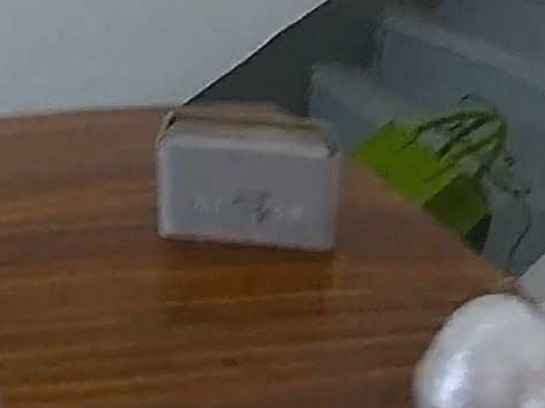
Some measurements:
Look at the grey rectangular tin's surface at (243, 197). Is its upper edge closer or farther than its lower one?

Closer

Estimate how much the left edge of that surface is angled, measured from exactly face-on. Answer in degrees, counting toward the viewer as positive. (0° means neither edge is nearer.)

0

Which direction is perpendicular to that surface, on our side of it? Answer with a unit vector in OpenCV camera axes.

(0.03, 0.31, -0.95)

